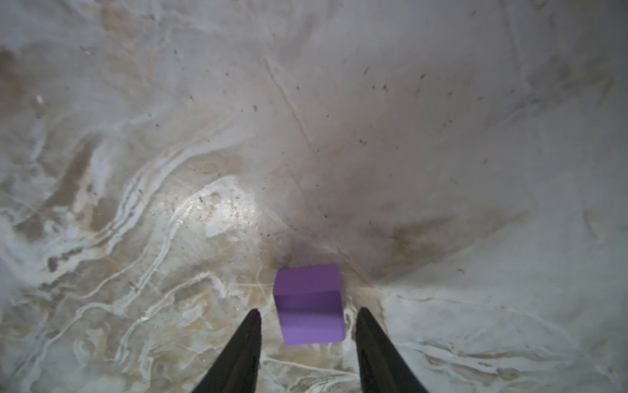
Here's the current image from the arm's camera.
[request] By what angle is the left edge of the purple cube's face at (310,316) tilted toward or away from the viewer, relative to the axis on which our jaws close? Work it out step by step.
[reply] Normal (right, down, forward): x=0.01, y=0.39, z=-0.92
Line between the fingertips: x=1.00, y=0.00, z=0.03
Result: 1° away from the viewer.
